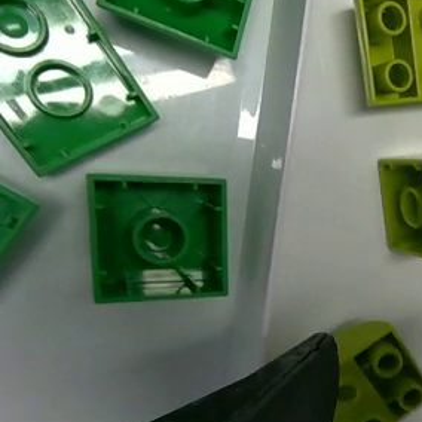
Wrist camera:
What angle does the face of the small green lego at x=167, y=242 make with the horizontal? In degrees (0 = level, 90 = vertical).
2°
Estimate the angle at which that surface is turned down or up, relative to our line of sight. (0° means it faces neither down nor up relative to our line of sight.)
5° down
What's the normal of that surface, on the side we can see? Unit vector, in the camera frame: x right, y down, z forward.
x=0.18, y=0.05, z=-0.98
